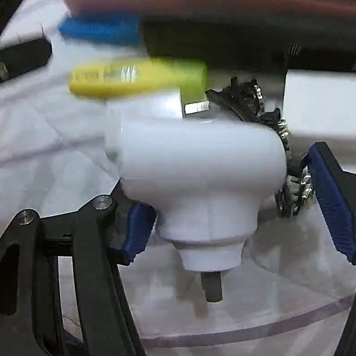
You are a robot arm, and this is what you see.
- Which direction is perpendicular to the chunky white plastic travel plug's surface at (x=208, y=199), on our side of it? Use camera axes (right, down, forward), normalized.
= [0.09, 0.26, -0.96]
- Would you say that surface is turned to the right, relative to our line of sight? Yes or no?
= yes
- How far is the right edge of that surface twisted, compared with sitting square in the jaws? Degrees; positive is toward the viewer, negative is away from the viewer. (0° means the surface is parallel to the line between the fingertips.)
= -17
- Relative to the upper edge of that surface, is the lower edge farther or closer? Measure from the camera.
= farther
